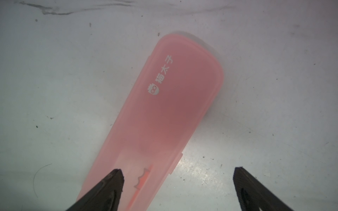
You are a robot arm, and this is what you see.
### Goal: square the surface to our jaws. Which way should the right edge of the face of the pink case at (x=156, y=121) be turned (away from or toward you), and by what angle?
0°

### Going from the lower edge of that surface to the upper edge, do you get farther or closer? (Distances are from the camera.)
closer

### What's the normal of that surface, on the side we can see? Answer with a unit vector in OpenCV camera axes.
[-0.03, 0.14, -0.99]

